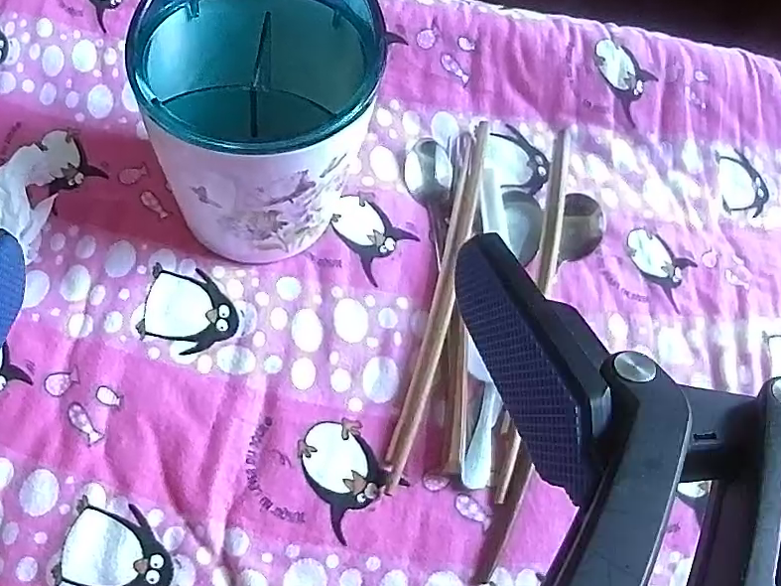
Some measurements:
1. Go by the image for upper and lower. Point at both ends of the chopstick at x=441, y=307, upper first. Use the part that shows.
x=478, y=120 and x=388, y=490
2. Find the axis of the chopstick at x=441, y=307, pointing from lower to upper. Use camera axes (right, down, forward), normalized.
[0.23, -0.84, 0.48]
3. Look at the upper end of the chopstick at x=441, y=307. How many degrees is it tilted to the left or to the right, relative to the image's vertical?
right by 14°
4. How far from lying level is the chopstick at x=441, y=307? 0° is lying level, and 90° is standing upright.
1°
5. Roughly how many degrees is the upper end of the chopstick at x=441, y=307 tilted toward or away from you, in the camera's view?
away by 32°
